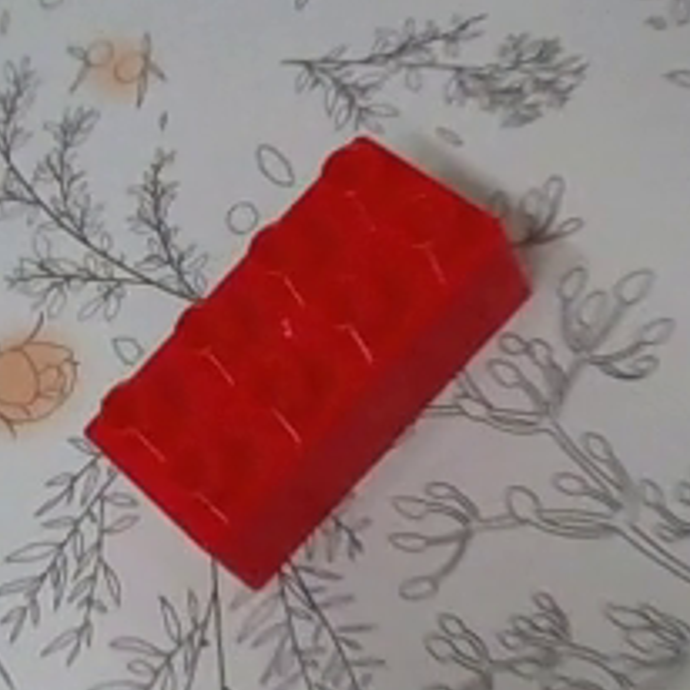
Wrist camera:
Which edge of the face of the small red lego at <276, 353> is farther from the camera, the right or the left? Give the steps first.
Normal (right, down, forward): x=-0.26, y=-0.42, z=-0.87
Result: left
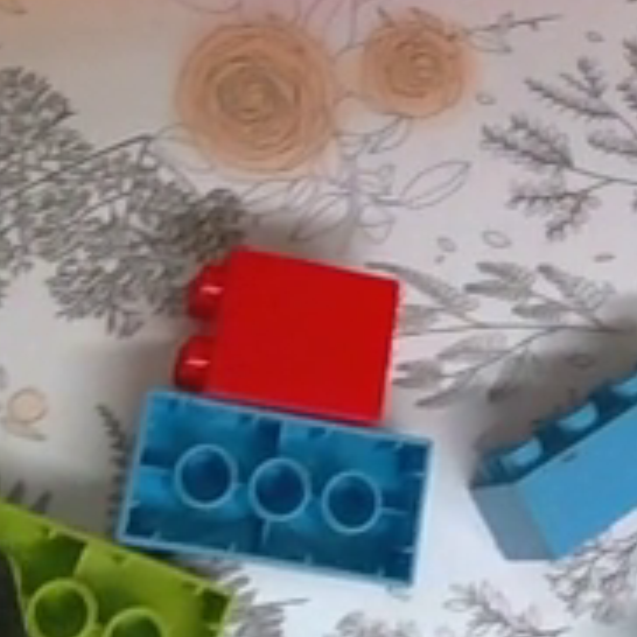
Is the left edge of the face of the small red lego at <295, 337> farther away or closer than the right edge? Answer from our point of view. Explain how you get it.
Normal (right, down, forward): x=0.21, y=-0.15, z=-0.97
Result: closer
